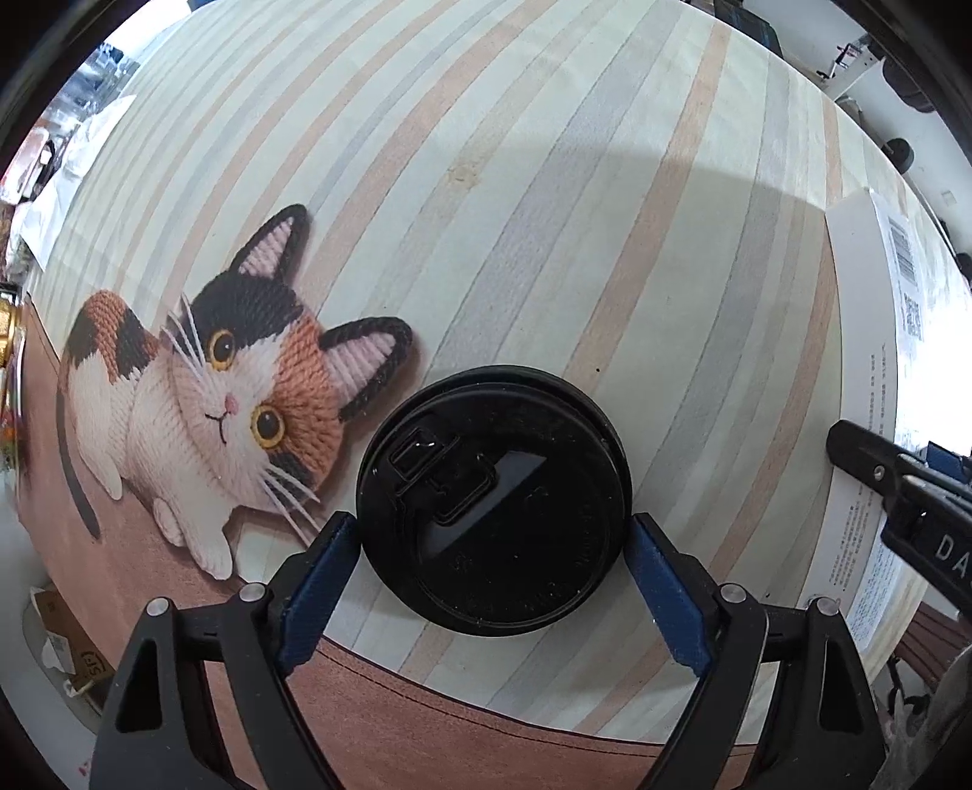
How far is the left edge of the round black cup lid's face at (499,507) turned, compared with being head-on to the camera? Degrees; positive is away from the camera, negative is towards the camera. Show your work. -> Normal (right, down, forward): (-0.07, 0.05, -1.00)
Result: 2
